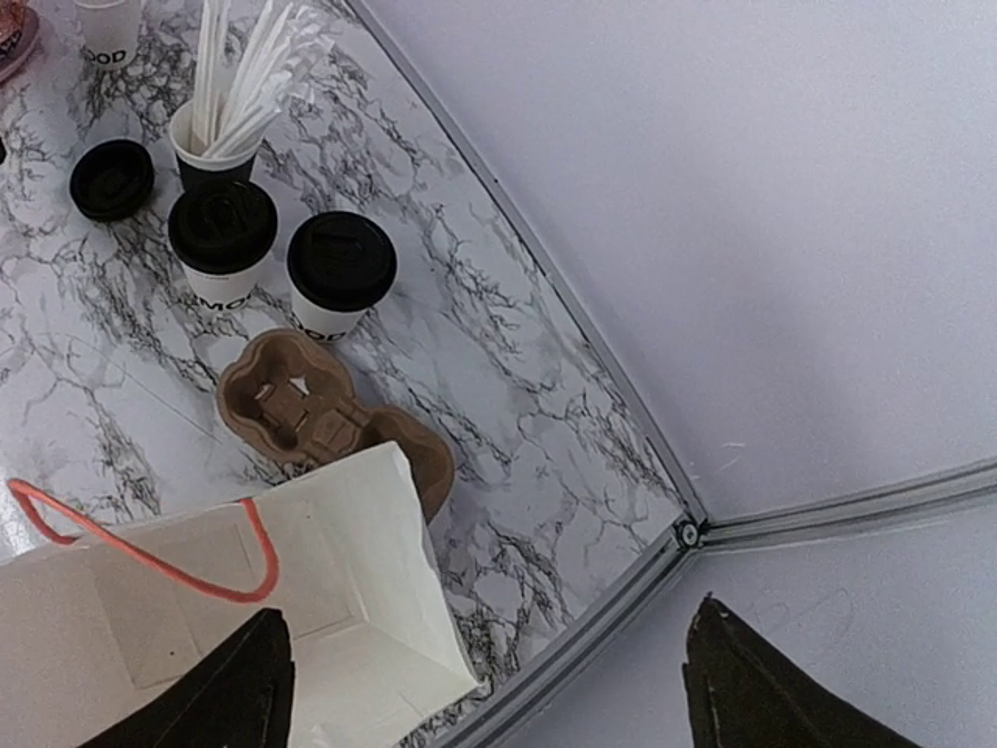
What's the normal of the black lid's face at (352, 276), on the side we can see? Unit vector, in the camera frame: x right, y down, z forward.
[0.44, -0.31, -0.84]
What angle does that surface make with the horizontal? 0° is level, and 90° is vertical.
1 degree.
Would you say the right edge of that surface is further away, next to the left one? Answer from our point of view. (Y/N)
Y
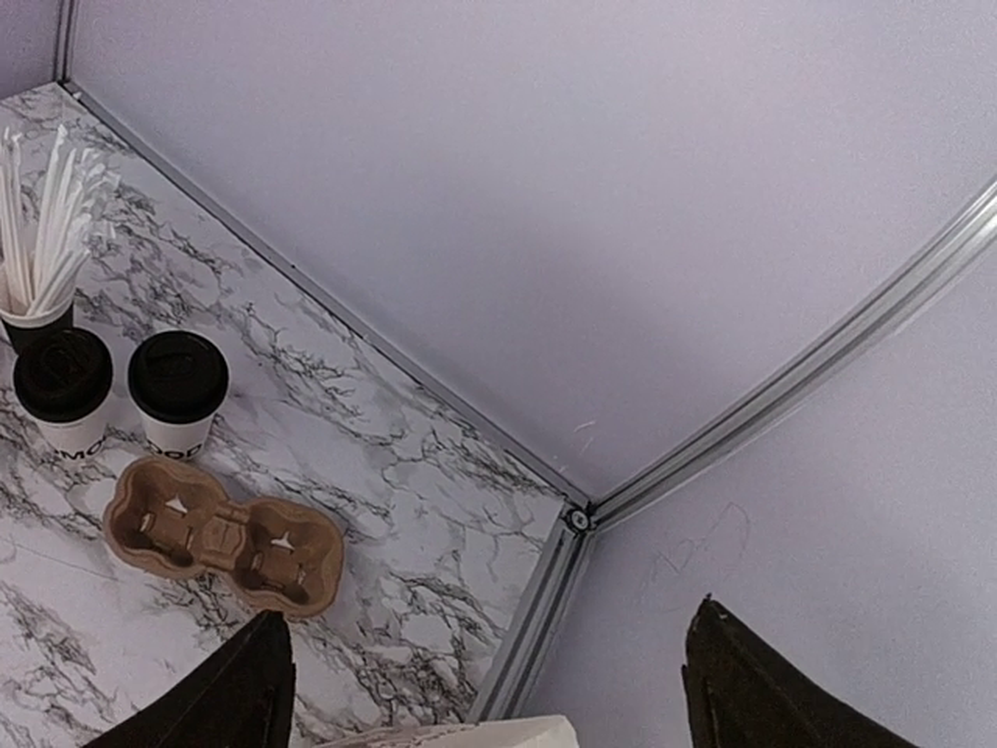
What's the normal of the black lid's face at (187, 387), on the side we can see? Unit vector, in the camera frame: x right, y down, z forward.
[0.48, -0.55, -0.68]
